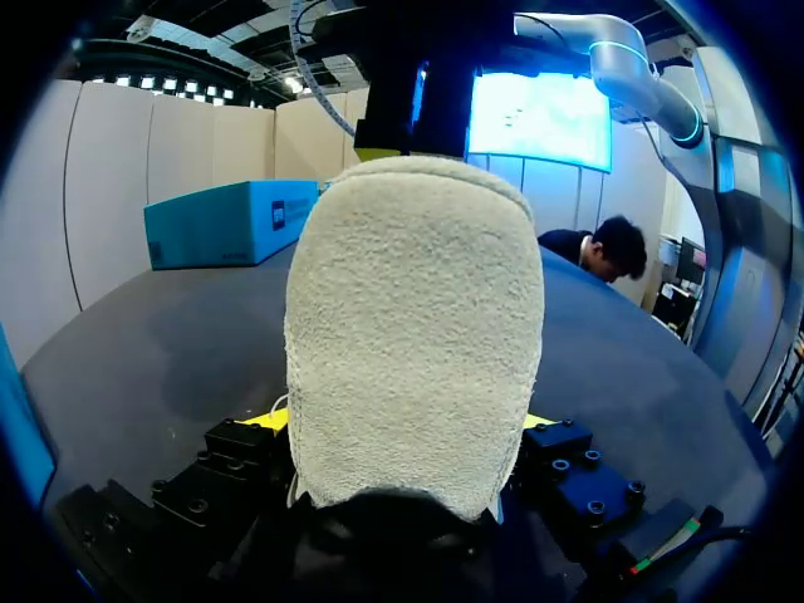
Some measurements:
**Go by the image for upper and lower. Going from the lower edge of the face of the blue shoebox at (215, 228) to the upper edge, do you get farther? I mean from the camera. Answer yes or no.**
No.

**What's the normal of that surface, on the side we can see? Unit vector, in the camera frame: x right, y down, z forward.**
x=0.01, y=0.45, z=-0.89

